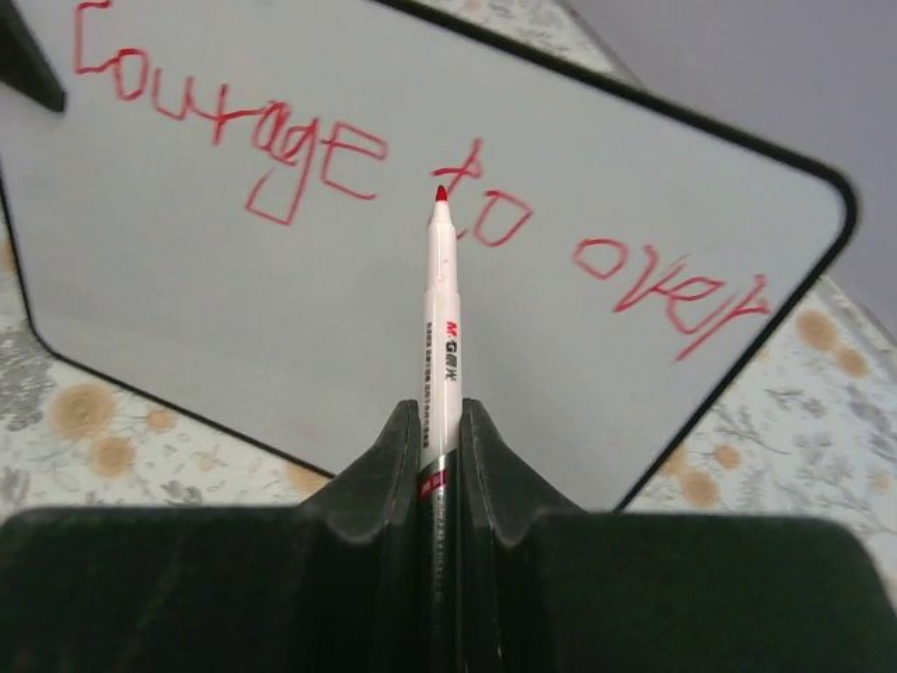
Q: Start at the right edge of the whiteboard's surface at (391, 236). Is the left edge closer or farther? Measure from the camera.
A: Farther.
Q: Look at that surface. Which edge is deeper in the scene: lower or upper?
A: Lower.
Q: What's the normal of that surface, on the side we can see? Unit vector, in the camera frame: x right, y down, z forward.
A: x=-0.28, y=0.54, z=-0.79
